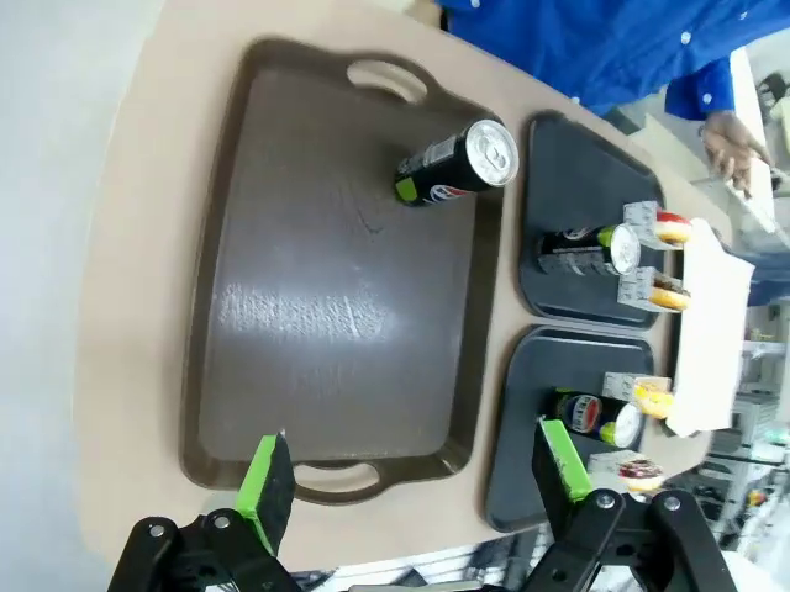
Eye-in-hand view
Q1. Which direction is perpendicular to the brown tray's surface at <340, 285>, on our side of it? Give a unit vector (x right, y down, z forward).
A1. x=0.47, y=0.02, z=-0.88

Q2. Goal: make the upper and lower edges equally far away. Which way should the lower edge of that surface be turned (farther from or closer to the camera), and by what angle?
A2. 0°

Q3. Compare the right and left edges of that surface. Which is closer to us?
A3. left

